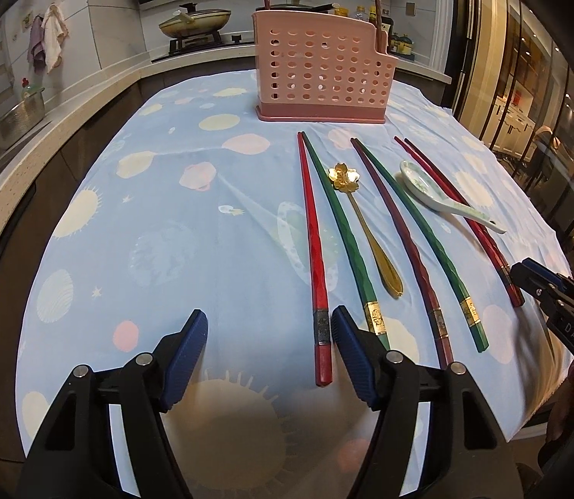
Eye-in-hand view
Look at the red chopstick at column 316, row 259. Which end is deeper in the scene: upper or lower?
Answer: upper
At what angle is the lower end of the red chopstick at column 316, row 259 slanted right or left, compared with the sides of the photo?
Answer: right by 6°
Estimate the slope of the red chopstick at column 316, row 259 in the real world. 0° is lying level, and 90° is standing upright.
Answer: 0°
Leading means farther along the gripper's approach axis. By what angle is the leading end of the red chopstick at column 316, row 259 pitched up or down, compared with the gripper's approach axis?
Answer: up by 39°
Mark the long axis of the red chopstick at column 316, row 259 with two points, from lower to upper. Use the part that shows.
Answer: column 324, row 386 and column 298, row 132
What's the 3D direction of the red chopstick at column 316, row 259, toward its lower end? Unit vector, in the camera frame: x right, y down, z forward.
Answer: x=0.02, y=0.81, z=-0.58
